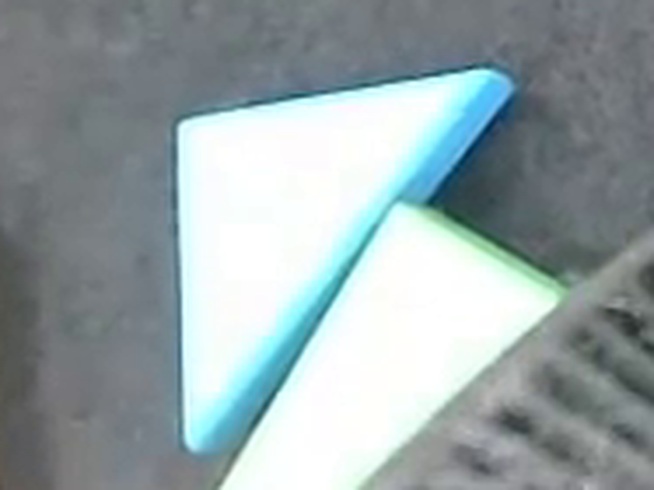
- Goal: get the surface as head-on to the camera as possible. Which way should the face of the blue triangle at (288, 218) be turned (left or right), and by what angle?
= Turn it 27 deg right
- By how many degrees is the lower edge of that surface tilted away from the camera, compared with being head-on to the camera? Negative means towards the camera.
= -5
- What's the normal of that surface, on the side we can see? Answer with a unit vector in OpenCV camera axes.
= (-0.43, -0.06, -0.90)
